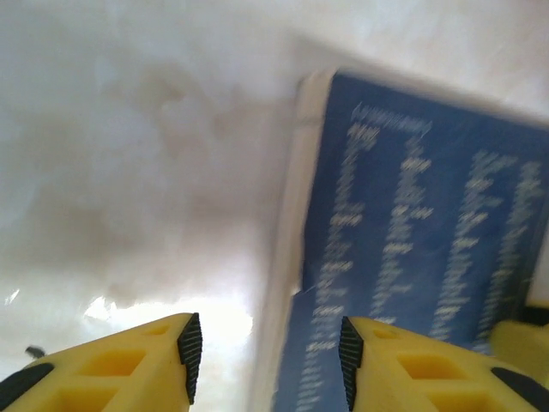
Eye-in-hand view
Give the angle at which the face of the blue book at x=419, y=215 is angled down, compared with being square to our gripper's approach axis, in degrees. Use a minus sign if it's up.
-14
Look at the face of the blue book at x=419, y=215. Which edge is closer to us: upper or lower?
Upper
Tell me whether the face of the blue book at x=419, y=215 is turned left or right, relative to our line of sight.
Right
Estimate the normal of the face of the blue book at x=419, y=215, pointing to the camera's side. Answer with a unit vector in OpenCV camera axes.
(0.31, 0.19, -0.93)
